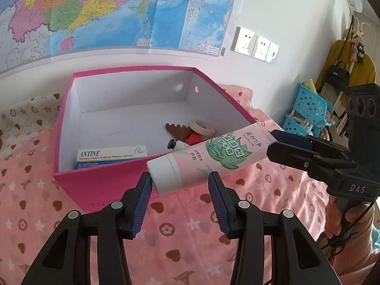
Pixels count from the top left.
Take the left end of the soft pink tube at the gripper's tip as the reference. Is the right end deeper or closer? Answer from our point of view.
deeper

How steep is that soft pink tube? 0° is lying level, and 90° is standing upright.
7 degrees

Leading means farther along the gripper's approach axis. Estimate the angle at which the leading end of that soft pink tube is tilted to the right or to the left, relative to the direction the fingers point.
right by 67 degrees

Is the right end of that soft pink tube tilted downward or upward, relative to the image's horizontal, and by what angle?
up by 22 degrees

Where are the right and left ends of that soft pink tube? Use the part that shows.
(272,132) and (151,181)

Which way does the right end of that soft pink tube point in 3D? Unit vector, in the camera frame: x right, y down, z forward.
x=0.88, y=-0.28, z=0.38

